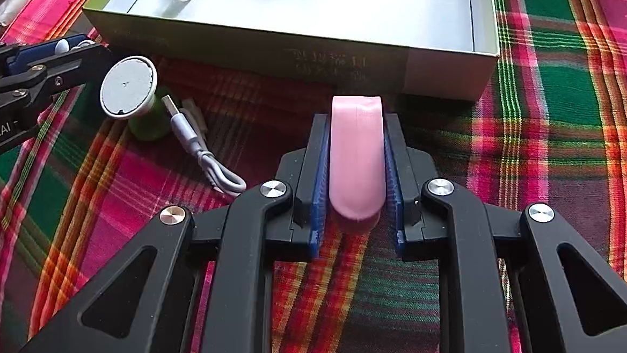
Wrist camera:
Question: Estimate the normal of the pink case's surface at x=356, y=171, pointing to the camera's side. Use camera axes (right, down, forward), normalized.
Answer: (-0.23, -0.25, -0.94)

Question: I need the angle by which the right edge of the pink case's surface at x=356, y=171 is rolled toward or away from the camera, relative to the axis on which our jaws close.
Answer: toward by 8 deg

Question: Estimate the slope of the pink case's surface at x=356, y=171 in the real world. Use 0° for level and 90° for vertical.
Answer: 5 deg

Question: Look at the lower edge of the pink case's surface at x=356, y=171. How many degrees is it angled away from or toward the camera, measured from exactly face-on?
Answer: toward by 15 deg

